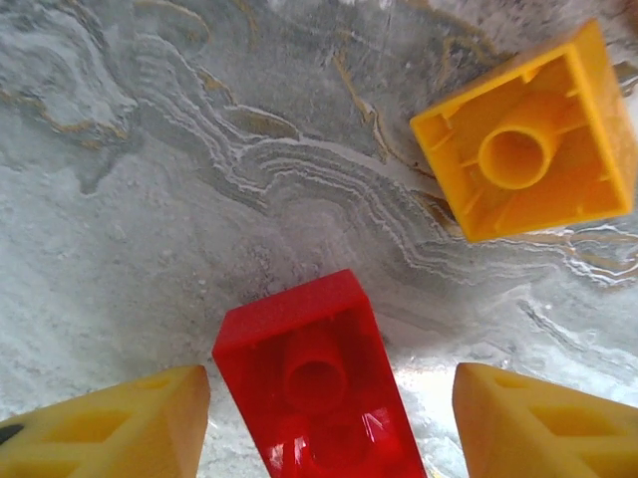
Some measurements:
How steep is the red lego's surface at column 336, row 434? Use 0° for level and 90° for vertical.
0°
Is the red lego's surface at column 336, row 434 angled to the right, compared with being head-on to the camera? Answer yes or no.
Yes
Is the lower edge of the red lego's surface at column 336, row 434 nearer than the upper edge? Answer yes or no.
No
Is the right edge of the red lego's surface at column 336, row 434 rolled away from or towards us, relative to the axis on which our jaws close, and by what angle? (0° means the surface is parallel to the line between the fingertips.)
6° away
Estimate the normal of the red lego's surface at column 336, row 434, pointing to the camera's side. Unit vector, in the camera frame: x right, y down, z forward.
(0.09, 0.21, -0.97)
